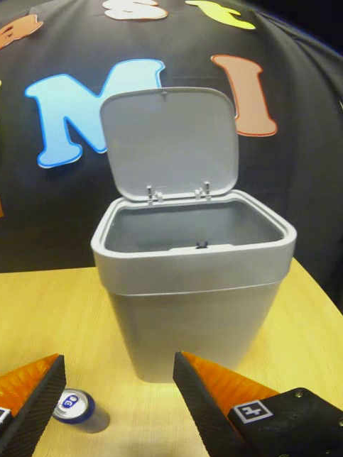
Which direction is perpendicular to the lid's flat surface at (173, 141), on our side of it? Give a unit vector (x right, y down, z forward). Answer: x=0.07, y=0.47, z=-0.88
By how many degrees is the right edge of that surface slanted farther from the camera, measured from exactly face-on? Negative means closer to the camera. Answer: 6
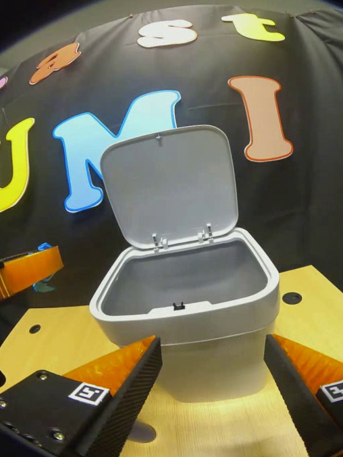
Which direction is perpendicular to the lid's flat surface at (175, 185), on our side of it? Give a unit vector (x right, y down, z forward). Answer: x=-0.07, y=0.39, z=-0.92
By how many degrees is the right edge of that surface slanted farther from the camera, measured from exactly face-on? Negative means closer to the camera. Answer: -3
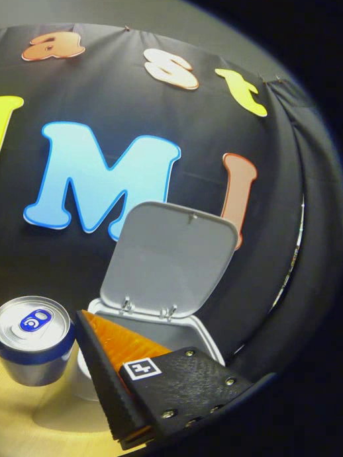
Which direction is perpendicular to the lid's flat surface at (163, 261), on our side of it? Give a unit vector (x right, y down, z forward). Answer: x=0.29, y=0.24, z=-0.93
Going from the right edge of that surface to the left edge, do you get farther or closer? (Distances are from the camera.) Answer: closer
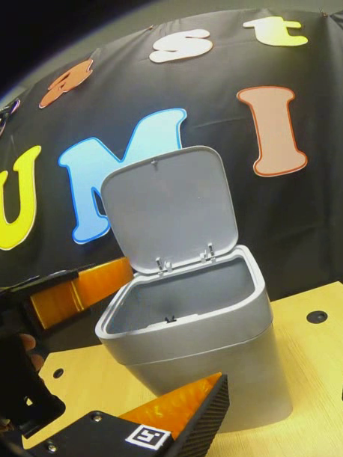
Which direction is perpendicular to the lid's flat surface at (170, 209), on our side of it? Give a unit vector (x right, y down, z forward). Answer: x=-0.15, y=0.27, z=-0.95
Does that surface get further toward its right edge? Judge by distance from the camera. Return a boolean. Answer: false
